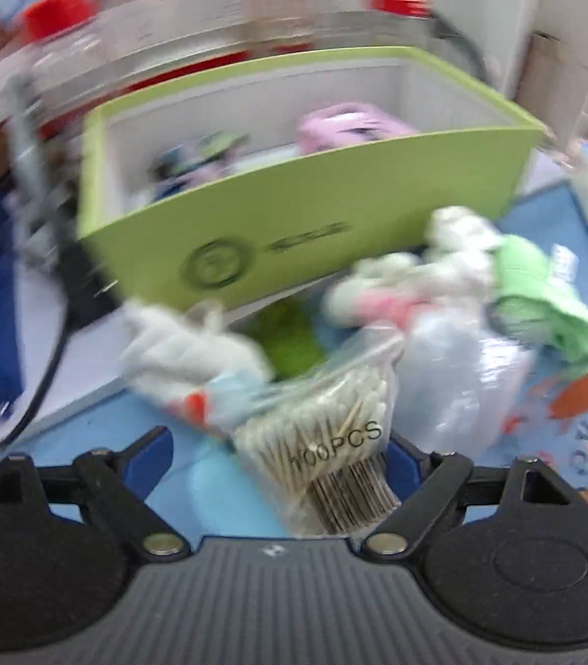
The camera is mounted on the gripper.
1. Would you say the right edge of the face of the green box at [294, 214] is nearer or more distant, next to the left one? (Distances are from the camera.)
more distant
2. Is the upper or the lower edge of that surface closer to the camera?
upper
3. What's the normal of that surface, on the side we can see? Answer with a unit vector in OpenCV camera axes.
(0.37, 0.79, -0.48)
